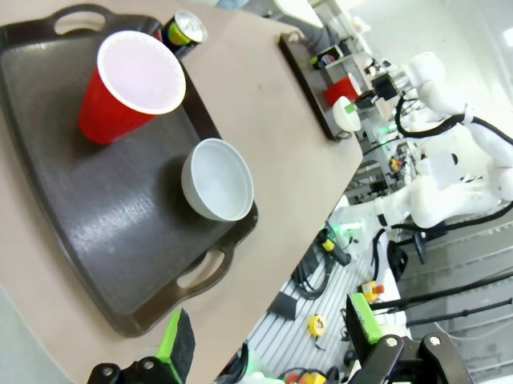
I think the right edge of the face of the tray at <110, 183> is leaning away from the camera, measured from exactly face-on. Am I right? yep
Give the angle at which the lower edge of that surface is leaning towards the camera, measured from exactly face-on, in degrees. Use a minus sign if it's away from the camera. 19
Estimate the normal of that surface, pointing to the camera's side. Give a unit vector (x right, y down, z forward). (0.76, -0.27, -0.59)
